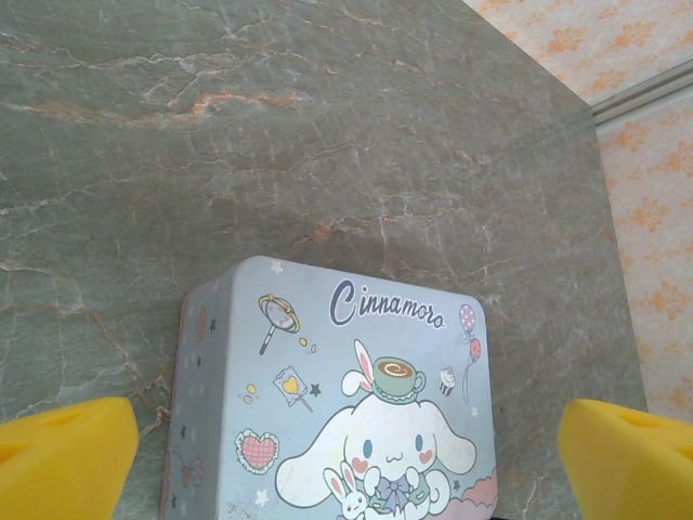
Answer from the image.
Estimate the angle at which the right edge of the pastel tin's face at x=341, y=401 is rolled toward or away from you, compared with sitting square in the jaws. 39° away from me
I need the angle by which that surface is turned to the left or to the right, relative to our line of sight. 37° to the right
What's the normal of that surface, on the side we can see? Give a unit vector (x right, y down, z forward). [0.62, -0.21, -0.76]
